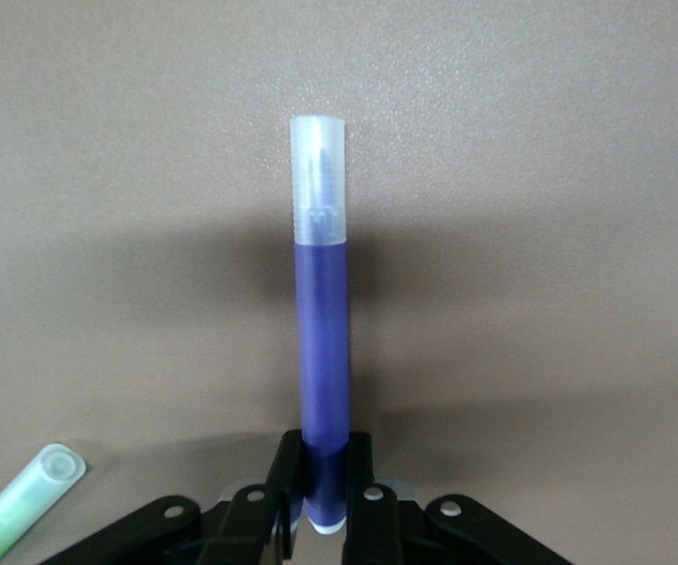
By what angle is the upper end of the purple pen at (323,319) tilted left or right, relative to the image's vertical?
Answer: 1 degree left
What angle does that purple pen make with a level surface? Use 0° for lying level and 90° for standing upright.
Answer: 3 degrees
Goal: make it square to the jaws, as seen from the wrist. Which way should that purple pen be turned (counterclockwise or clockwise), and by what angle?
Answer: 0 degrees
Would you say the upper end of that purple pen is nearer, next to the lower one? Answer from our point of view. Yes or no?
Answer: yes
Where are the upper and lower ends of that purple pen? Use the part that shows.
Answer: (318,115) and (328,533)
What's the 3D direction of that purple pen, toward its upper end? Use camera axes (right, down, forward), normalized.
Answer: x=-0.02, y=-0.99, z=-0.16
